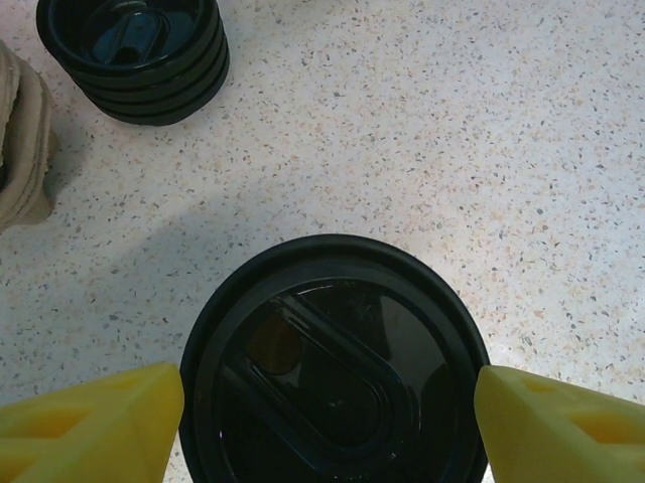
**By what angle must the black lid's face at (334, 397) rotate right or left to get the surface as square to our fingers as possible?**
0°.

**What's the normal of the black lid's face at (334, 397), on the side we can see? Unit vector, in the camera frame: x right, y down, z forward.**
(-0.02, -0.23, -0.97)

